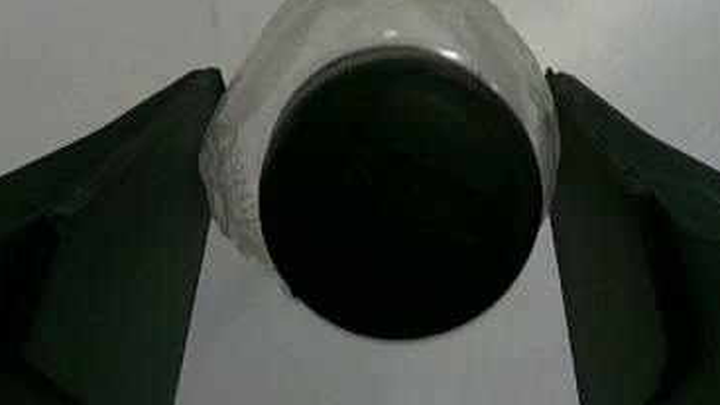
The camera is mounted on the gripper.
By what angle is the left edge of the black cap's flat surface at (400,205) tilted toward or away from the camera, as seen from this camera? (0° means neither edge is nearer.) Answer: 0 degrees
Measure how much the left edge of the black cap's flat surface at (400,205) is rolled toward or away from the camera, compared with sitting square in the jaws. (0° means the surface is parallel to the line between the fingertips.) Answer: Toward by 1 degree
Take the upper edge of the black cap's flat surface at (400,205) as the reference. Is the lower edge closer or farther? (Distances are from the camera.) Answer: Farther
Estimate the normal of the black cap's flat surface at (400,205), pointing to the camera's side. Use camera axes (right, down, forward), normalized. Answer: (-0.05, 0.24, -0.97)
